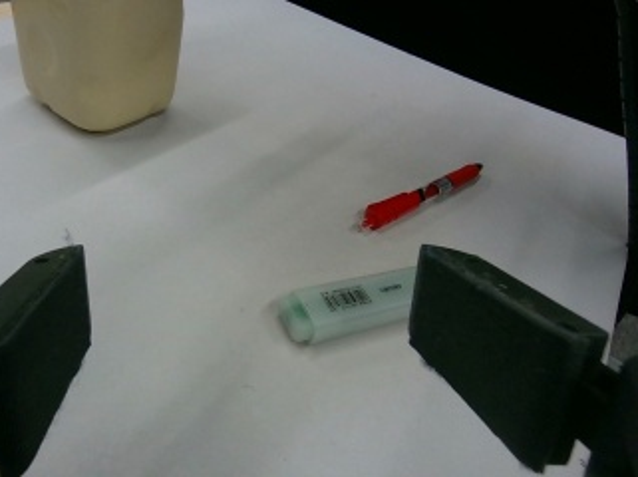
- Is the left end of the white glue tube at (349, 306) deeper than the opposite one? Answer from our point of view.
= Nope
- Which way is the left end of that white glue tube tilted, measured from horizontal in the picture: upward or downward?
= Down
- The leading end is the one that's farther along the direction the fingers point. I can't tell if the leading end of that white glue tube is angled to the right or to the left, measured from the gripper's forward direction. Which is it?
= Right
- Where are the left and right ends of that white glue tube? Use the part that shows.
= (282, 325) and (421, 286)
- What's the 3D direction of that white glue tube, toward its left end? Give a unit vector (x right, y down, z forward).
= (-0.83, 0.18, -0.53)
